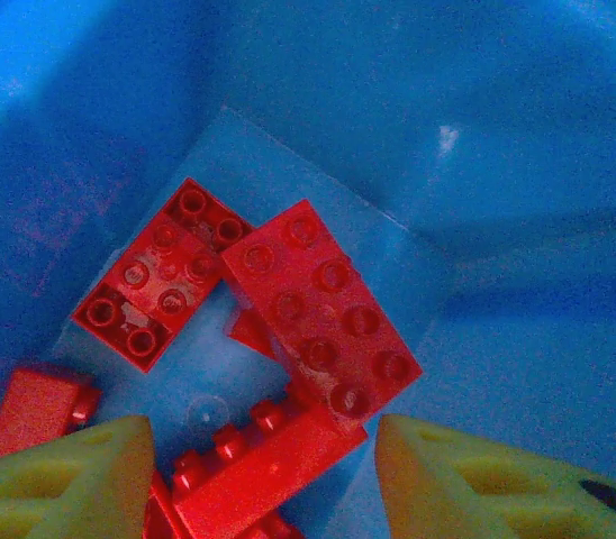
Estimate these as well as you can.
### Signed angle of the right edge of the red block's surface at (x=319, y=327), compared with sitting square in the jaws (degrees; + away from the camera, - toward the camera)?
11

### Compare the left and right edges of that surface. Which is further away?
right

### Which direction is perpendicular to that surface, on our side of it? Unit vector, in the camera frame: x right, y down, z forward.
(0.28, -0.14, -0.95)

